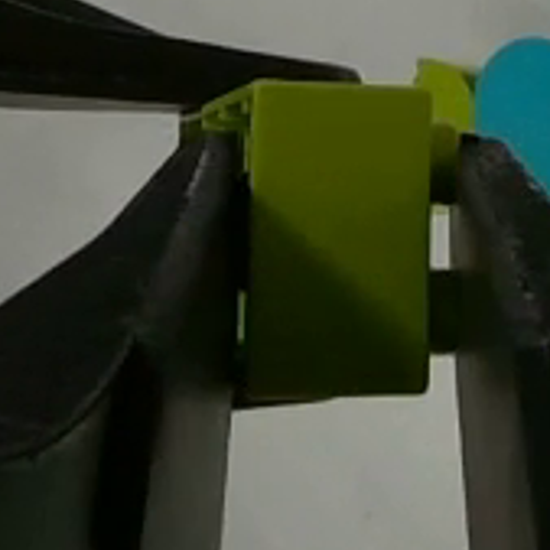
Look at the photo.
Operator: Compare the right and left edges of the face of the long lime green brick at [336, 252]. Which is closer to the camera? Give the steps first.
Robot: Normal (right, down, forward): [0.11, 0.00, -0.99]
Result: the left edge
